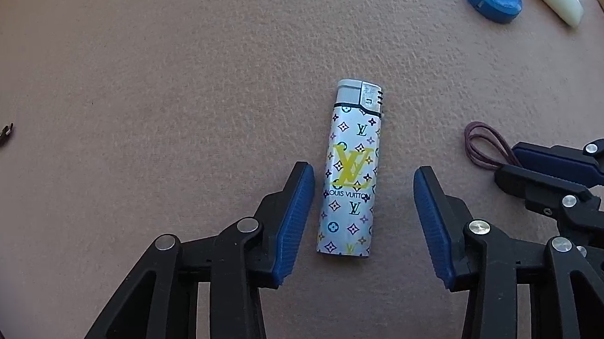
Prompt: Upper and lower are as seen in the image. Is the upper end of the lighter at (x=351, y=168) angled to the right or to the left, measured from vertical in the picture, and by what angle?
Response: Right by 5°.

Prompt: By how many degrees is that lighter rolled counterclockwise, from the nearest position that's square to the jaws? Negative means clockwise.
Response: -6

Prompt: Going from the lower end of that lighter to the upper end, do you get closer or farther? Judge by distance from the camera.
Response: Farther.

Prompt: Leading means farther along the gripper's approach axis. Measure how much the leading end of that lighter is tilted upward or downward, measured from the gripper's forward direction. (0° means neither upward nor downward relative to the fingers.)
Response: Up by 48°.

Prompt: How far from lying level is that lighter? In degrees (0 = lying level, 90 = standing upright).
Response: 1°.

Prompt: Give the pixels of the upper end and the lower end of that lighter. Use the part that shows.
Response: (x=359, y=80) and (x=343, y=255)

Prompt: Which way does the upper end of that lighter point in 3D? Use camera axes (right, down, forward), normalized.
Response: x=0.14, y=-0.97, z=0.18

